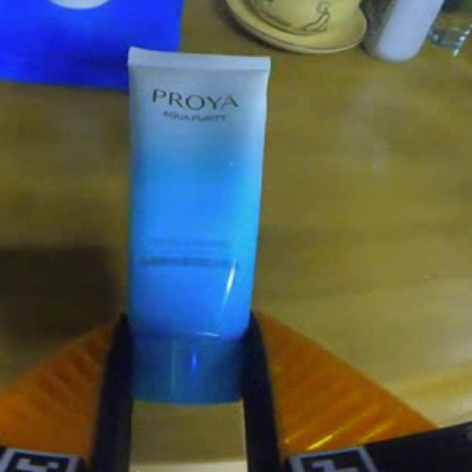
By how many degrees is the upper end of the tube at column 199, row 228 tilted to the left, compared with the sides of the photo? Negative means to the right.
-2

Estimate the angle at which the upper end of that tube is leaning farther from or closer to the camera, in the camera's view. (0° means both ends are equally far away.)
20° closer to the camera

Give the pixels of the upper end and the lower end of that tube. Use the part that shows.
column 205, row 50 and column 191, row 404

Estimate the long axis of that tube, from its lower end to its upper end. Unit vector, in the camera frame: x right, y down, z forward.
[0.04, -0.95, -0.30]

